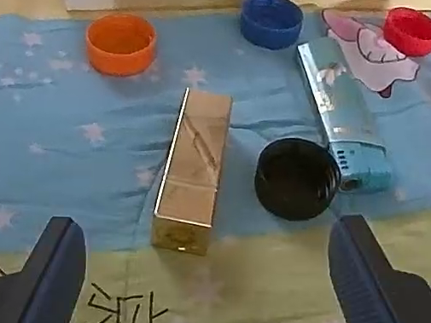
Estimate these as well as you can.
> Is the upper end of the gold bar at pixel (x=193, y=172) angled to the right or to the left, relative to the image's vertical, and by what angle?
Right by 13 degrees
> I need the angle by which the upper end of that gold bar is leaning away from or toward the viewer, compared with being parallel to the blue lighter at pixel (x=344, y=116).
Toward by 2 degrees
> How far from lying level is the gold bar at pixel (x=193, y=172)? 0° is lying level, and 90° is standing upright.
2 degrees
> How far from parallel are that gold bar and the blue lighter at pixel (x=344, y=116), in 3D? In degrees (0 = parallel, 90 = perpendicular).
14 degrees
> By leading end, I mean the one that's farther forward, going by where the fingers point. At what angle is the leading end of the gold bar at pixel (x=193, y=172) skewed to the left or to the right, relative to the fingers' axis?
Right by 11 degrees
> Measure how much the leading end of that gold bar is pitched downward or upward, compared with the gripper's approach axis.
Up by 29 degrees
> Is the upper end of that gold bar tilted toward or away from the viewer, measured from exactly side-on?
Away
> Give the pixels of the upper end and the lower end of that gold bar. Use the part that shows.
(x=211, y=92) and (x=175, y=252)
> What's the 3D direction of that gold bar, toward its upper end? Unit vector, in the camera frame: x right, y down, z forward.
[0.15, -0.78, 0.61]
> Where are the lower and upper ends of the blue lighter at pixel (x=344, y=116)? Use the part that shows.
(x=371, y=195) and (x=314, y=38)
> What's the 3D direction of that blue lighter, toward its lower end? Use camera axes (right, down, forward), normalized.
[0.10, 0.78, -0.62]
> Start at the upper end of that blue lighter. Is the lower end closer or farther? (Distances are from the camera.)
Closer
